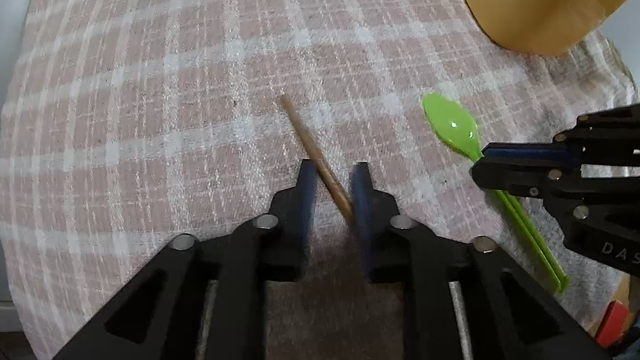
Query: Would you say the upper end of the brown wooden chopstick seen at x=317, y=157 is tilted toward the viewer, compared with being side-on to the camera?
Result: no
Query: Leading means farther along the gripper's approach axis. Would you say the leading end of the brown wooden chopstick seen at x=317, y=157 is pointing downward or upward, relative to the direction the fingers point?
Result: up
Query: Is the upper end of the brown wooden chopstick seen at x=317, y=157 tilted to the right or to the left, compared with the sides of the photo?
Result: left
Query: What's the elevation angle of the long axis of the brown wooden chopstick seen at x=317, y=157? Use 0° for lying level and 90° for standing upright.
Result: 2 degrees
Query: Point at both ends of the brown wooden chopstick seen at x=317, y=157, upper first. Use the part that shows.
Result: x=282, y=95 and x=354, y=218
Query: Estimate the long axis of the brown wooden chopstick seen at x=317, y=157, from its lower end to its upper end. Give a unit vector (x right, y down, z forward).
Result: [-0.49, -0.86, 0.12]
